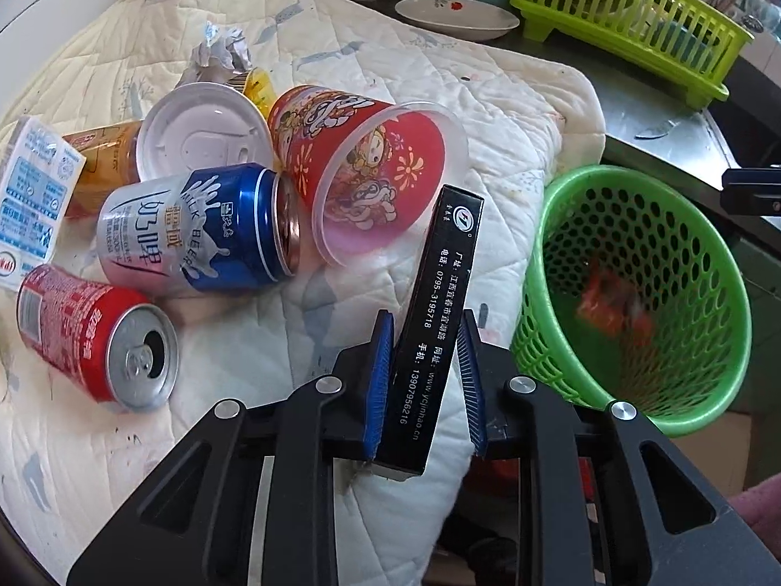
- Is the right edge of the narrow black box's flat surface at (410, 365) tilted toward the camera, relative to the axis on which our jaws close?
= no
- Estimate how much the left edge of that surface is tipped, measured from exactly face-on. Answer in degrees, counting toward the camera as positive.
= 7
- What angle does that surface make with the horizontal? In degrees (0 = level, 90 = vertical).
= 8°
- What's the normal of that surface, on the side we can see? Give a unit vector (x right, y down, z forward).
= (0.07, -0.31, -0.95)
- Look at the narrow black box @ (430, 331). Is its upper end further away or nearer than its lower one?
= further away
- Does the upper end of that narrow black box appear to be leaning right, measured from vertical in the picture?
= yes
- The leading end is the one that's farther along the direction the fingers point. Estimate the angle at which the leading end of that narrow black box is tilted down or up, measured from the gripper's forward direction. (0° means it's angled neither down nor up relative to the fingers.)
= up by 45°
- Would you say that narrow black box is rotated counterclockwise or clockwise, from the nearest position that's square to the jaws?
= clockwise
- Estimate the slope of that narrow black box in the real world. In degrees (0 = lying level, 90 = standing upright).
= 7°
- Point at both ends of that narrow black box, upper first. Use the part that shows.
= (461, 188) and (396, 471)
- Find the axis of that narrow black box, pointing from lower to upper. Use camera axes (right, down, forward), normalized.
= (0.26, -0.91, 0.31)
